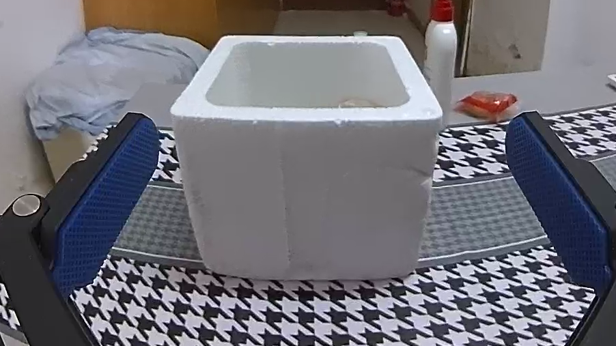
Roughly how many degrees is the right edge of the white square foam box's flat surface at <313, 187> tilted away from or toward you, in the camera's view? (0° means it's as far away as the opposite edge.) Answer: 0 degrees
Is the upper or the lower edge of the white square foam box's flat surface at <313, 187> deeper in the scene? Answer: the lower edge
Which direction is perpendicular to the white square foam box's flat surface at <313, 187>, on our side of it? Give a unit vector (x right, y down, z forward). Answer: (-0.01, 0.59, -0.80)
